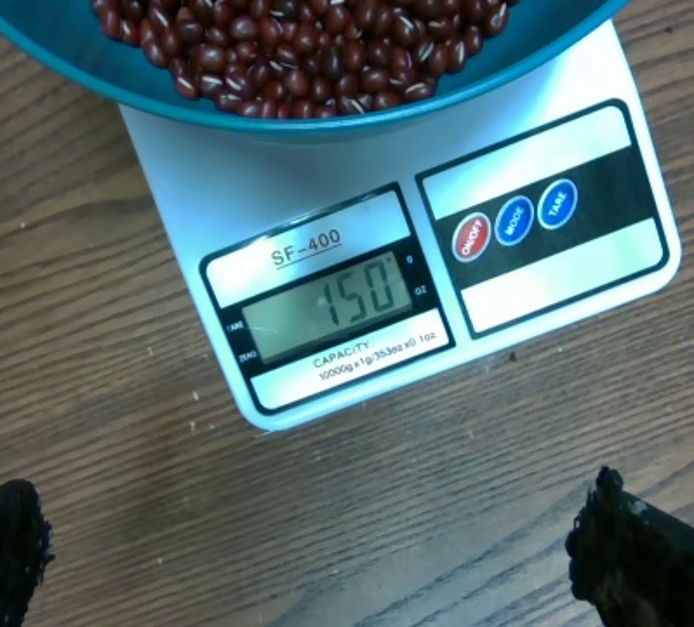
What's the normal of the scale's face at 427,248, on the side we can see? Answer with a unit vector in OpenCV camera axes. x=0.04, y=0.13, z=-0.99
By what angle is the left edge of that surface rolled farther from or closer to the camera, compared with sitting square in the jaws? 0 deg.
